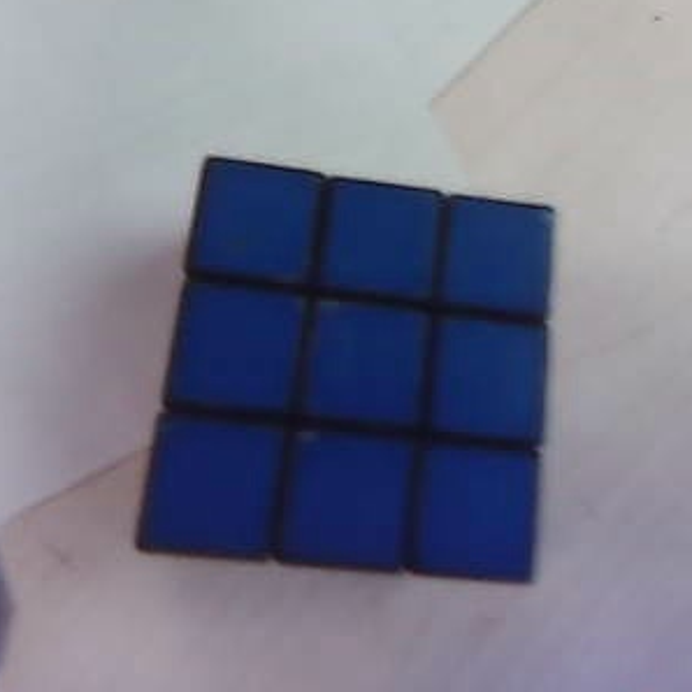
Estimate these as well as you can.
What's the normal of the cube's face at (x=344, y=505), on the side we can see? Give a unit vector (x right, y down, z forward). (0.07, -0.08, -0.99)
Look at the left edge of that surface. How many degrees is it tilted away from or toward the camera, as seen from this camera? 4 degrees toward the camera
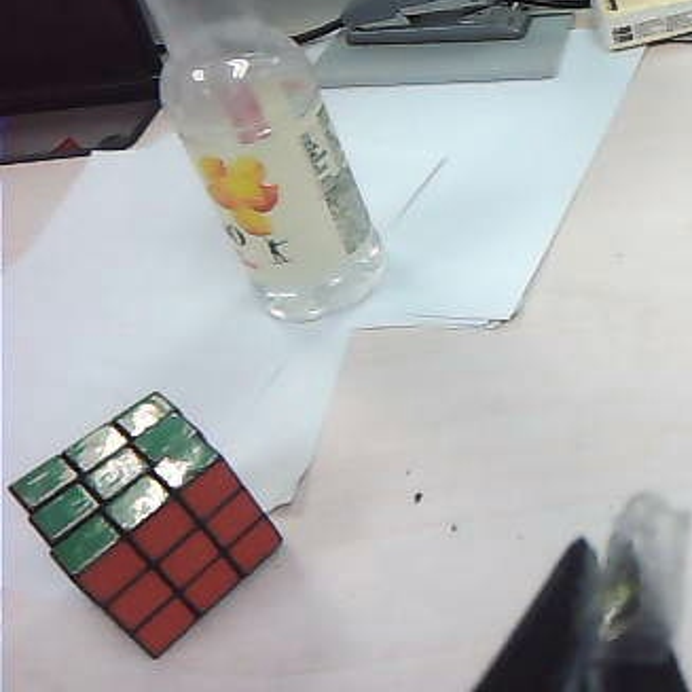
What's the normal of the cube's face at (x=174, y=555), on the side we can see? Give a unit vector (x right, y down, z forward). (0.50, 0.36, -0.79)
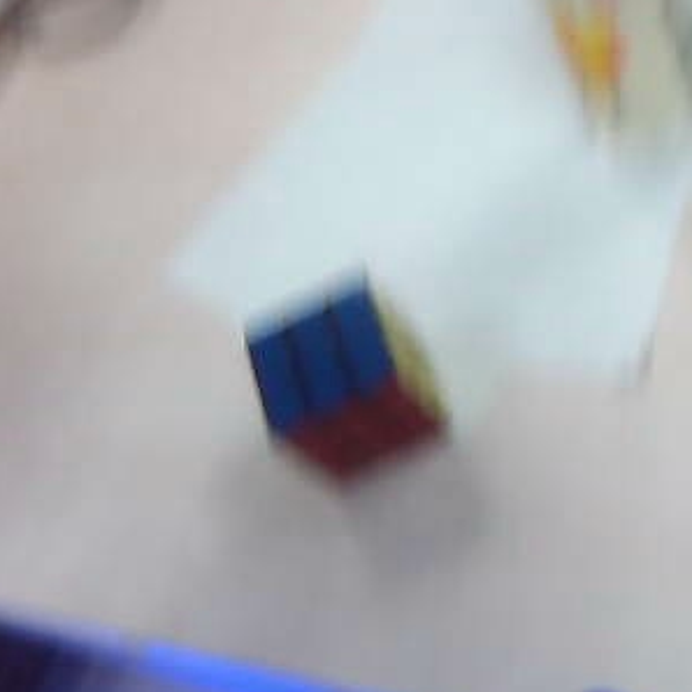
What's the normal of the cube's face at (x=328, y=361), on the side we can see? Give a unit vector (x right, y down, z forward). (-0.45, -0.47, -0.76)
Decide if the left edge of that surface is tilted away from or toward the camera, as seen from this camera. away from the camera
